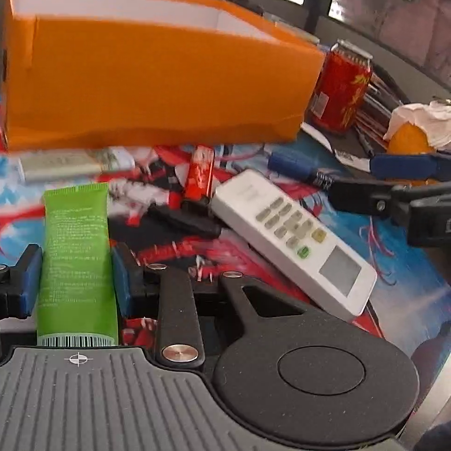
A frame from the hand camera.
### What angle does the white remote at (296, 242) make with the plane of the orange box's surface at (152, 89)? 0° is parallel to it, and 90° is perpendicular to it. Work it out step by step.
Ends: left (222, 180); right (366, 307)
Axis, right to left (right, down, forward): x=-0.73, y=-0.63, z=0.26
Other normal: x=0.48, y=0.71, z=-0.52
Result: 69°

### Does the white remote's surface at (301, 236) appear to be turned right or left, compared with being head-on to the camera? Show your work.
Normal (right, down, forward): x=0.35, y=-0.68, z=-0.65
Result: right

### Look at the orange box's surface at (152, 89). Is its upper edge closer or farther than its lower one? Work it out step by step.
Normal (right, down, forward): x=0.48, y=0.71, z=-0.52
Result: closer

